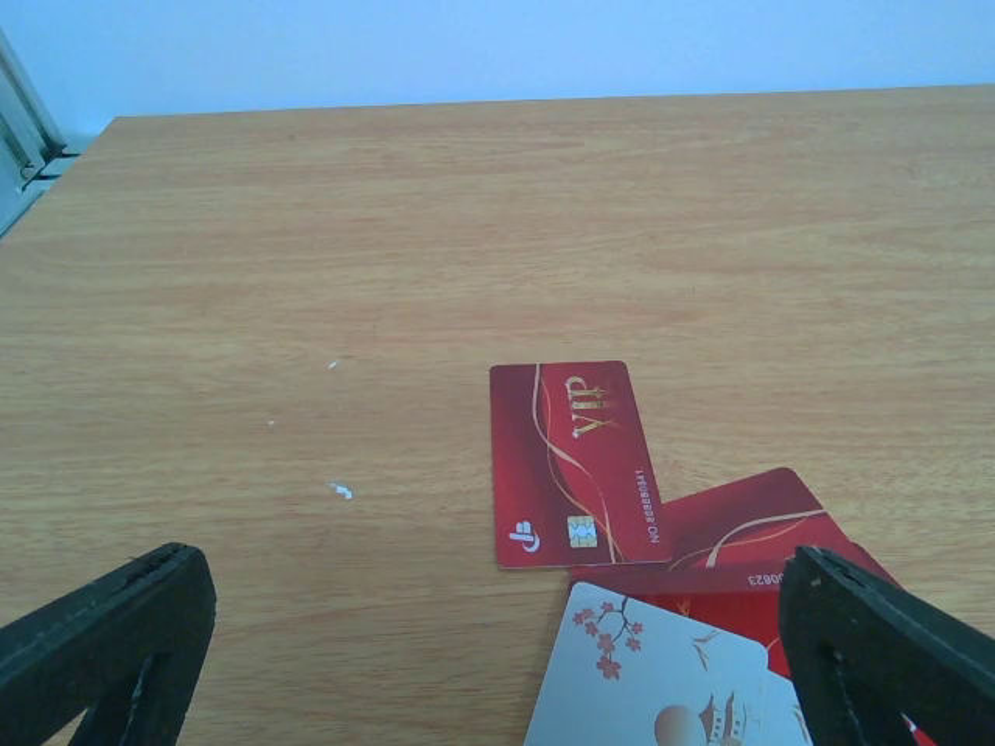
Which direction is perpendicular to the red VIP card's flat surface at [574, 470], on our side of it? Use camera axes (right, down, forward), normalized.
[-0.01, -0.69, -0.72]
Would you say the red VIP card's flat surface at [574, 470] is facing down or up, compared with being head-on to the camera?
Up
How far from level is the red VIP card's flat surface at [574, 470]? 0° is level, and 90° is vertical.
1°
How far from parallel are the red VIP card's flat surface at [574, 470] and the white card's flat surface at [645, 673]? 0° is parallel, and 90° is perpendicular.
1°
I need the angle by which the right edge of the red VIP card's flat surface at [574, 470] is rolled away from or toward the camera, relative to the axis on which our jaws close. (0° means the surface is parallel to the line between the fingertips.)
1° toward
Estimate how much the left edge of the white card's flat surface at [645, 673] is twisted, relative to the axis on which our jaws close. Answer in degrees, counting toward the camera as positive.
0
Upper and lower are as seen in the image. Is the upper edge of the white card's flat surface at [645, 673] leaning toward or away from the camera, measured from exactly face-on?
Away
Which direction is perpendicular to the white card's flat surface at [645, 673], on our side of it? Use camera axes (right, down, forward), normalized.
[-0.01, -0.69, -0.72]
